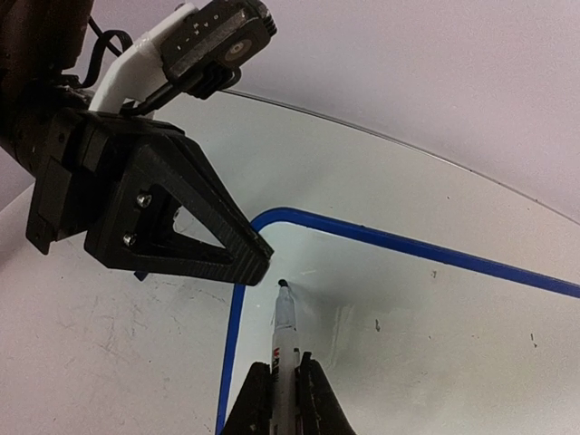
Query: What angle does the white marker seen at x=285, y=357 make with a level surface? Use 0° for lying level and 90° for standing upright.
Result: 30°.
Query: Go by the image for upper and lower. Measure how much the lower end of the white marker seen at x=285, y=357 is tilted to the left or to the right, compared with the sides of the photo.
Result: 1° to the left.
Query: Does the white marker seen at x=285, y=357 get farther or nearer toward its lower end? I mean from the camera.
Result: Nearer.
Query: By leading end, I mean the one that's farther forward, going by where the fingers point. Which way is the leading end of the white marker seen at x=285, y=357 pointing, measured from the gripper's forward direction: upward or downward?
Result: Downward.
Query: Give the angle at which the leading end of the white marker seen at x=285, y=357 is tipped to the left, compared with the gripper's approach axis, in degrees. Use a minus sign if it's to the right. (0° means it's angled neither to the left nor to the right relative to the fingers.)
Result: -1
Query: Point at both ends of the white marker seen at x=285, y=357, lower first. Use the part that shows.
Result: x=284, y=434 and x=286, y=280
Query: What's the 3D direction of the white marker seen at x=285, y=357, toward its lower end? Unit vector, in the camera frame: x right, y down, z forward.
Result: x=0.00, y=0.30, z=-0.96
